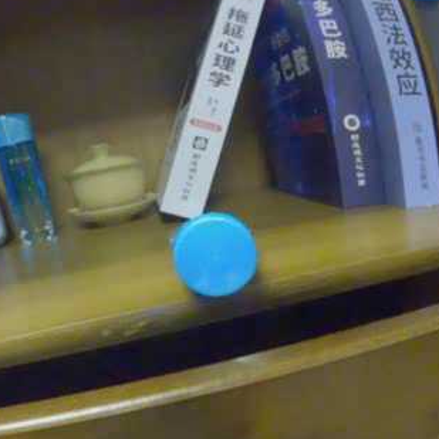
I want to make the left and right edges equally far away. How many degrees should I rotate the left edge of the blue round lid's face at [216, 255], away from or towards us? Turn it 4° away from us
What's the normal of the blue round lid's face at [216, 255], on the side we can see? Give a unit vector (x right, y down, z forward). [0.08, -0.04, -1.00]
